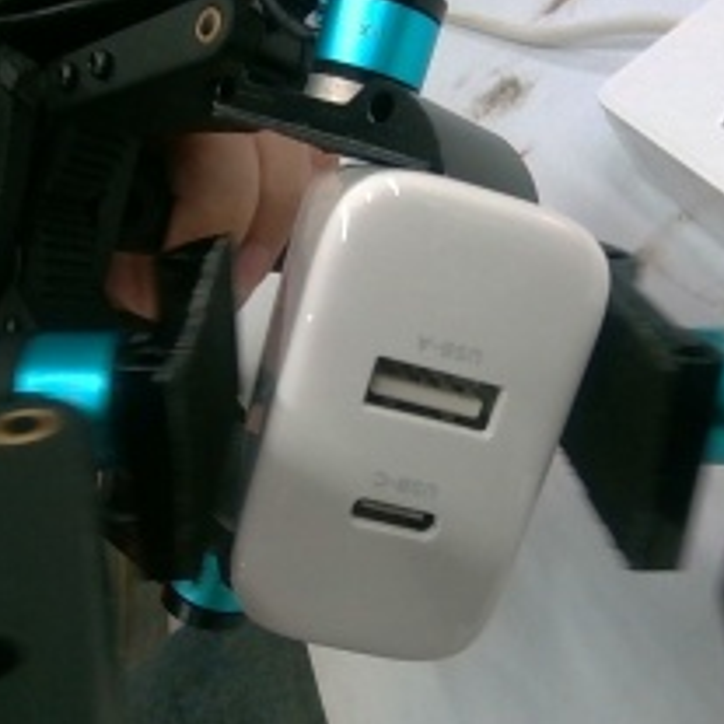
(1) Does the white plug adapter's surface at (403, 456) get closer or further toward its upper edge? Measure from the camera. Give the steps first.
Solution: Normal (right, down, forward): (0.06, 0.20, -0.98)
Result: closer
